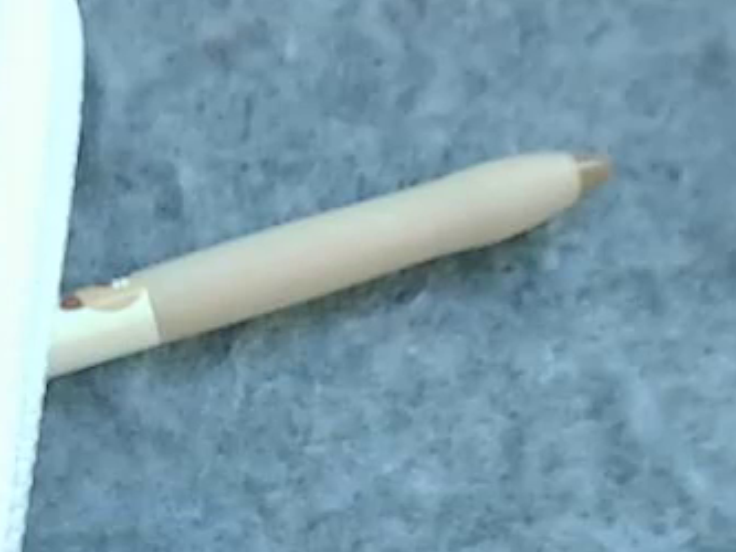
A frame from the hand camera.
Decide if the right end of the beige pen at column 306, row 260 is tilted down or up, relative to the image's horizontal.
up
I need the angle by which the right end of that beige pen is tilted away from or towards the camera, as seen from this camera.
away by 13°
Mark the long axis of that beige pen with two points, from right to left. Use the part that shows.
column 608, row 164 and column 37, row 344
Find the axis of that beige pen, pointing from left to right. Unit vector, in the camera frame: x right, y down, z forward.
[0.93, -0.27, 0.27]
